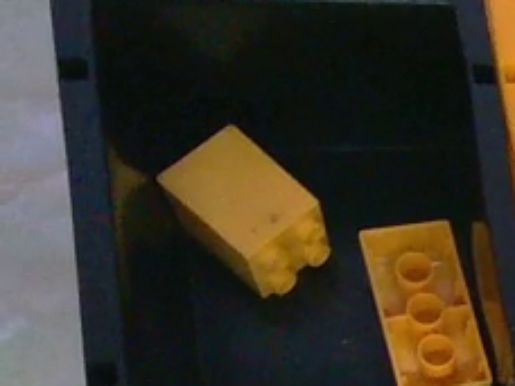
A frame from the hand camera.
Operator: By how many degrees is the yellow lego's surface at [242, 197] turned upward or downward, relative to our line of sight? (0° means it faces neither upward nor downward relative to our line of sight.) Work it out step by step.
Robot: Normal (right, down, forward): (-0.14, -0.48, -0.87)
Result: 29 degrees upward
